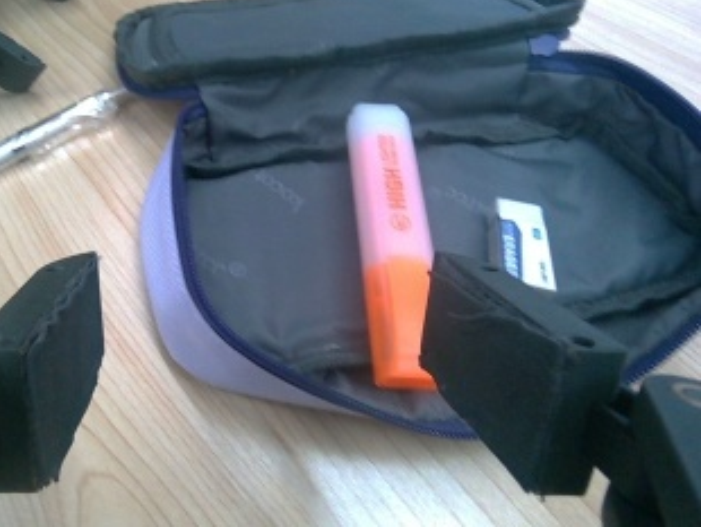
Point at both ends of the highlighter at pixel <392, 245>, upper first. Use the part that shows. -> <380, 101> and <403, 390>
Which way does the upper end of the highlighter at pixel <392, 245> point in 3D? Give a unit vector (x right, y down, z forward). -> x=-0.02, y=-0.86, z=0.50
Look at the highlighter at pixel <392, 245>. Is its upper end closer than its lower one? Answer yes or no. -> no
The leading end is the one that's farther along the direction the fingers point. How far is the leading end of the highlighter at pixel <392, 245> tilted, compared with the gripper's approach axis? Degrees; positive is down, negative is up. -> -42
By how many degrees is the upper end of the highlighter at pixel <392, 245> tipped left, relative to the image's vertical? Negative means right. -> 5
